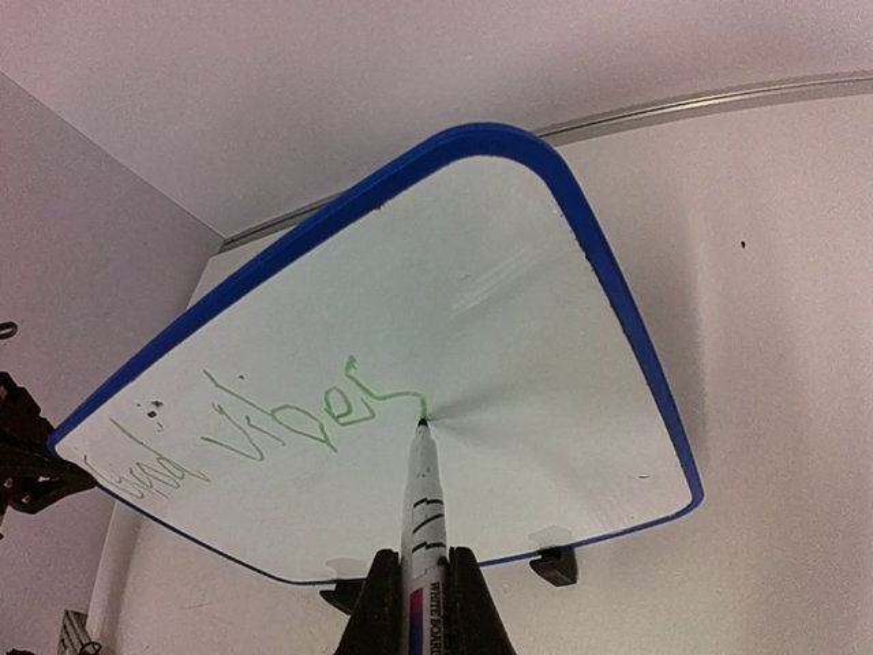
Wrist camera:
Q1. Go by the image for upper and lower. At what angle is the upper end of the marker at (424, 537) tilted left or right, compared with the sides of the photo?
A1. 1° left

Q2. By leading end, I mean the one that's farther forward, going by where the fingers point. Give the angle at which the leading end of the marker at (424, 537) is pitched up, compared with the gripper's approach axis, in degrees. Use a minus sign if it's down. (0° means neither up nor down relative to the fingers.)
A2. -9

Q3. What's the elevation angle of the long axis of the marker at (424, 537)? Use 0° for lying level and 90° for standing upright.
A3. 31°

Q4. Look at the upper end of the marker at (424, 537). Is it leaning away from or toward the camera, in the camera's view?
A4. away

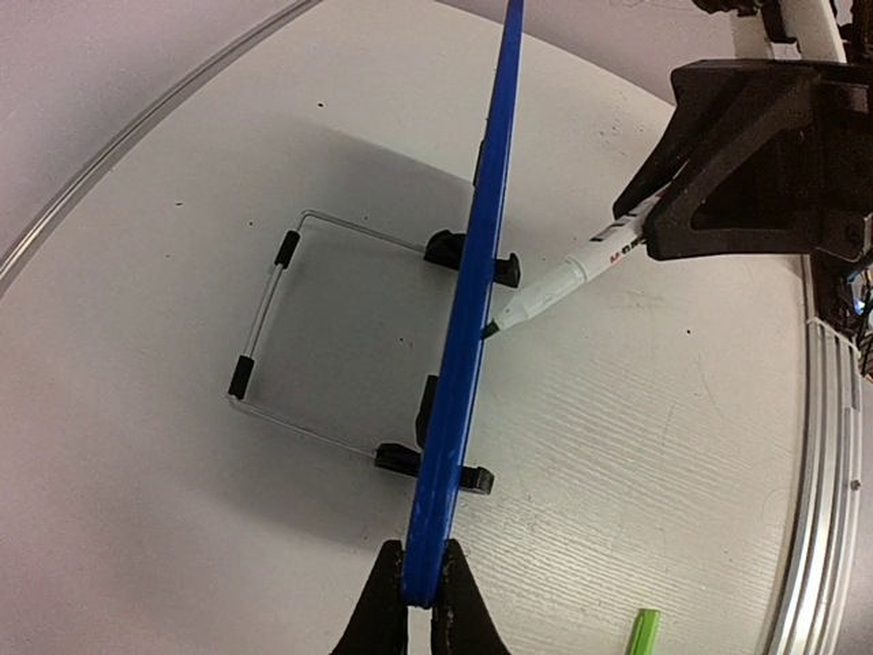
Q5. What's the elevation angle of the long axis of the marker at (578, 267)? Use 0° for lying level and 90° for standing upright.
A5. 21°

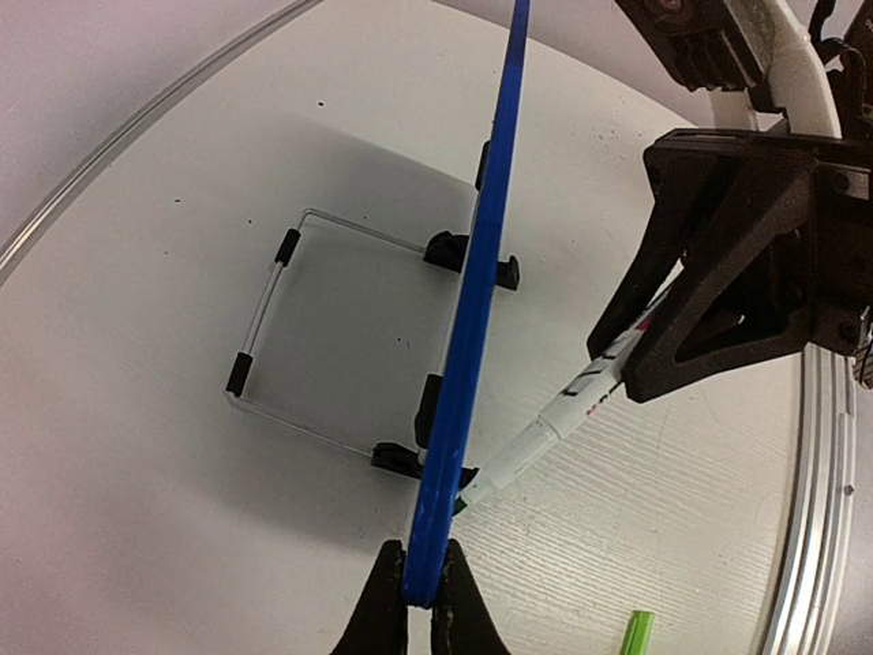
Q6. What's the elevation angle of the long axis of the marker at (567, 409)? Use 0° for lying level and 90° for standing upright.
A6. 19°

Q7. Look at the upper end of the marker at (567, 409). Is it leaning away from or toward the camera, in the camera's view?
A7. away

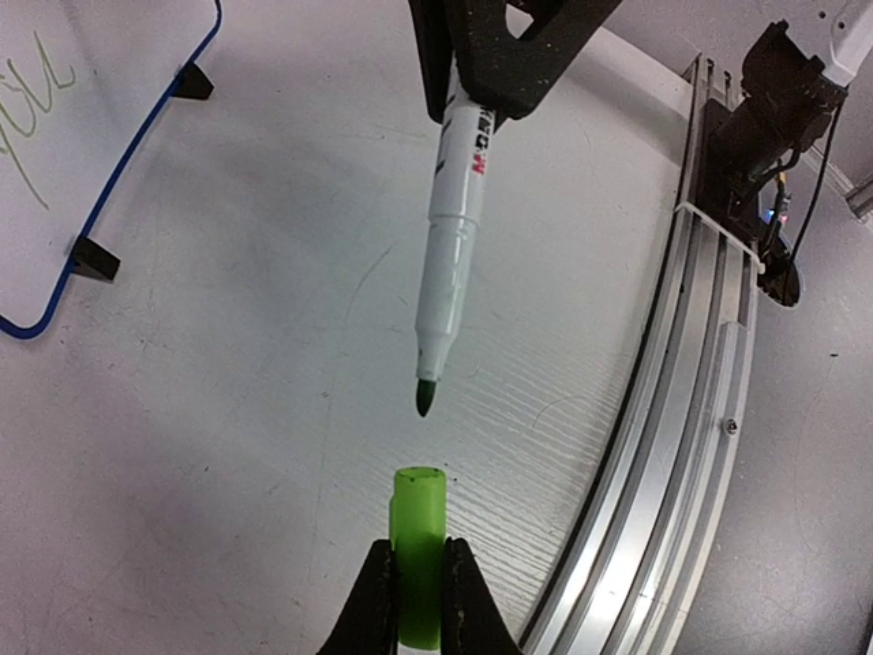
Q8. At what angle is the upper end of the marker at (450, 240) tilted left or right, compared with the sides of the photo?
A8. 9° right

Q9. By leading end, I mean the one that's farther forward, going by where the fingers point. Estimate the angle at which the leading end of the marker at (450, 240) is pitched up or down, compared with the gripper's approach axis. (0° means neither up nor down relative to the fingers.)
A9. 62° up

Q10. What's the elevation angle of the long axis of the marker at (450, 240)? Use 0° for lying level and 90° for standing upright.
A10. 22°

